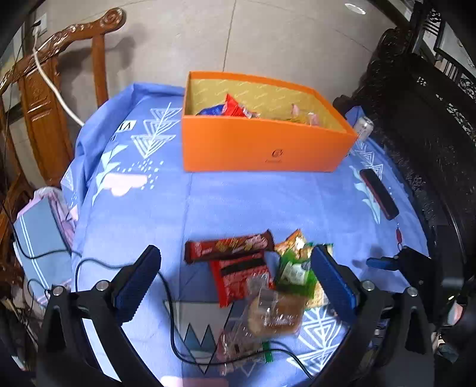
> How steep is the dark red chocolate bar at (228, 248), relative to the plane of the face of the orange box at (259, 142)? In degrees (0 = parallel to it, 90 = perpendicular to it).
4°
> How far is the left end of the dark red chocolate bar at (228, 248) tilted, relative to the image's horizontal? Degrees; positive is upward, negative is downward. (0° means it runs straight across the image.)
-9
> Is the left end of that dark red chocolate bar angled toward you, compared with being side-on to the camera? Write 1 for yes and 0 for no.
1
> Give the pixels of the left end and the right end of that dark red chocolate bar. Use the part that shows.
(184, 254) and (273, 239)
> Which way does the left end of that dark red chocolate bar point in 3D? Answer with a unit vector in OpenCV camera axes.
(-0.96, 0.10, -0.28)
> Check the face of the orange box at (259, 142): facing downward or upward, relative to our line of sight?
downward
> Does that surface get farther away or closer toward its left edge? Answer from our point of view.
closer
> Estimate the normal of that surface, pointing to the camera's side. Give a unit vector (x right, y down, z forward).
(0.16, 0.83, -0.54)
